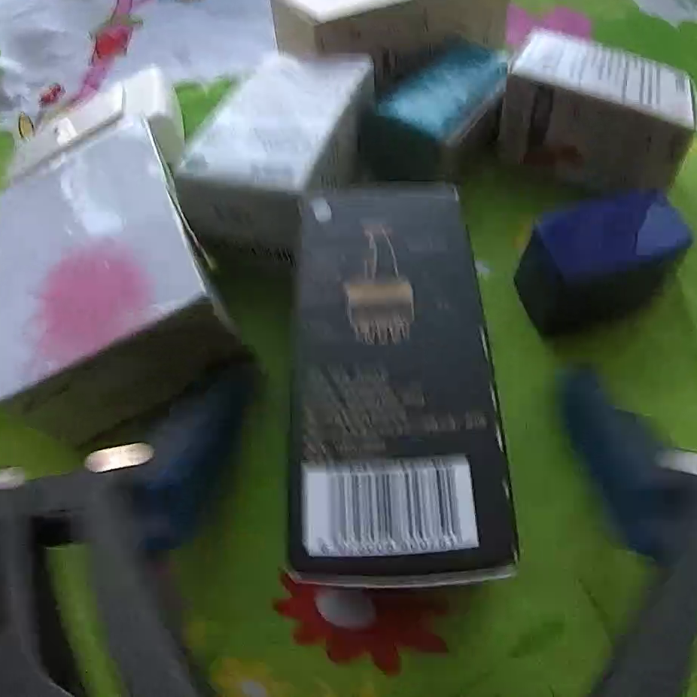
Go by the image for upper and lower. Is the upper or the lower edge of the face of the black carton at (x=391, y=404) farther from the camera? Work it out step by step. Normal (right, down, forward): (-0.09, -0.42, -0.90)
Result: the upper edge
